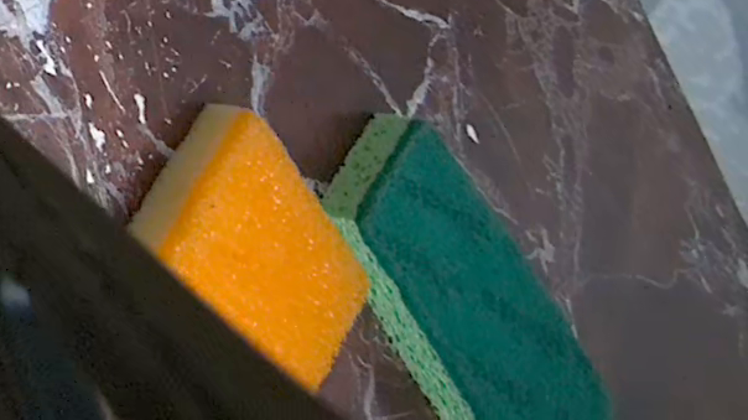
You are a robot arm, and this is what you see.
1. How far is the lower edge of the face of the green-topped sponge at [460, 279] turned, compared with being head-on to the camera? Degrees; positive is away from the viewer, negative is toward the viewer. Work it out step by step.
Normal (right, down, forward): [0.83, -0.04, -0.55]
Result: -2
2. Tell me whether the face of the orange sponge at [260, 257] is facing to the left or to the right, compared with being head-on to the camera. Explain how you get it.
Normal (right, down, forward): [0.85, -0.05, -0.52]
Result: right
